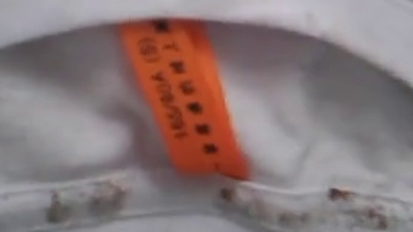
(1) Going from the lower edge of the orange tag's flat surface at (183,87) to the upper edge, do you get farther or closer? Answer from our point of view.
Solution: Closer.
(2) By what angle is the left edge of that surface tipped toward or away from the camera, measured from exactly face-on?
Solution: 0°.
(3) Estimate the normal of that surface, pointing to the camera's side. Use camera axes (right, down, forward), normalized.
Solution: x=0.03, y=0.27, z=-0.96
